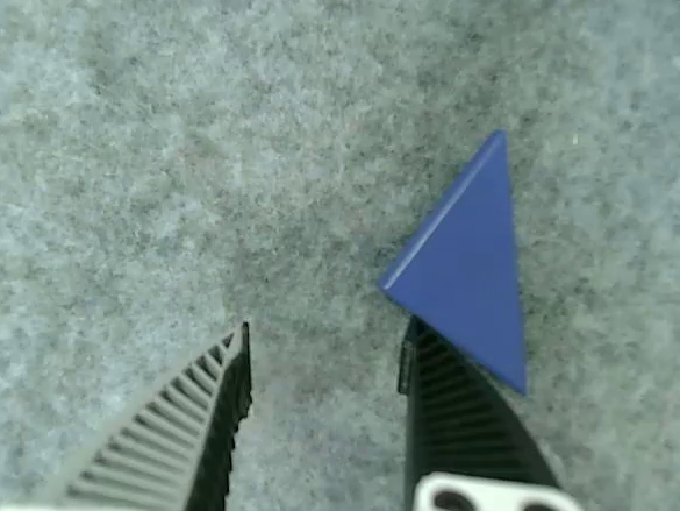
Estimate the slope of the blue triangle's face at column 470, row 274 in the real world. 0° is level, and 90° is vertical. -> 3 degrees.
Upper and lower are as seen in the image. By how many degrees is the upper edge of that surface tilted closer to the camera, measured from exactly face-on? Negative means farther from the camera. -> 9
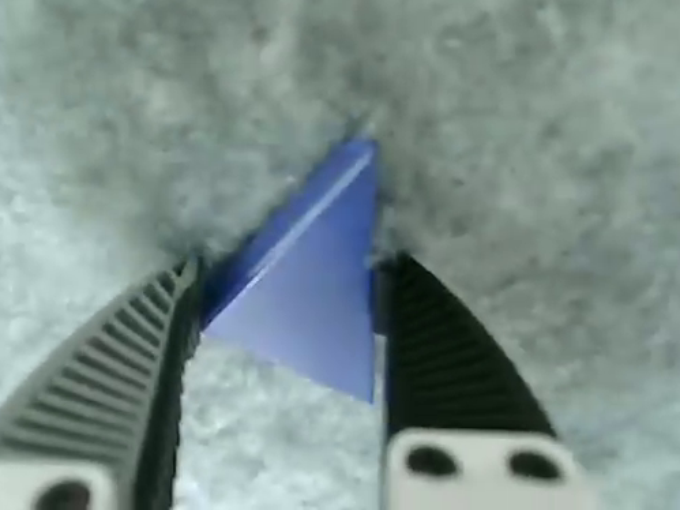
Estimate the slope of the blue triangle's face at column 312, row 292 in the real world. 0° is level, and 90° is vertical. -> 5 degrees.
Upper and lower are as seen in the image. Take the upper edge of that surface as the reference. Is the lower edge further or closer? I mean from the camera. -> Further.
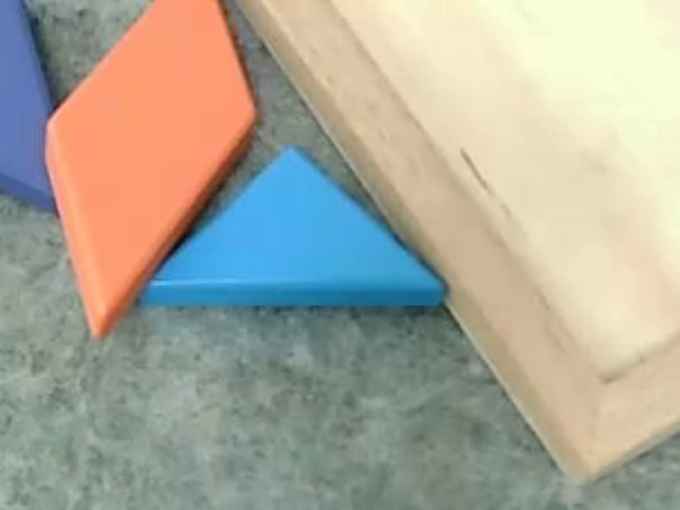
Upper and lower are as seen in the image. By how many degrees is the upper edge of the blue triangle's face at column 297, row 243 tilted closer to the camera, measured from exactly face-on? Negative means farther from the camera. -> -29
